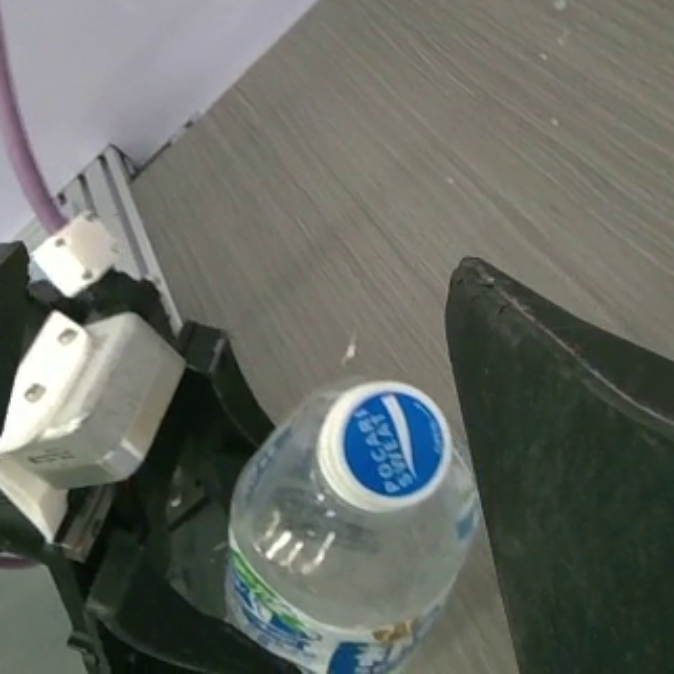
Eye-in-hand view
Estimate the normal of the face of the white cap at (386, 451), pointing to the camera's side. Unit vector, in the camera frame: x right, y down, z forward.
x=0.23, y=-0.05, z=-0.97
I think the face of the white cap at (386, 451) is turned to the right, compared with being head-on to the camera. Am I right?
yes
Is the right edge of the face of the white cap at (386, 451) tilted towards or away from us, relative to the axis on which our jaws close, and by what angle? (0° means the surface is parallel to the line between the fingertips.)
away by 7 deg
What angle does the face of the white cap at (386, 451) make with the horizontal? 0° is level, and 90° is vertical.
52 deg
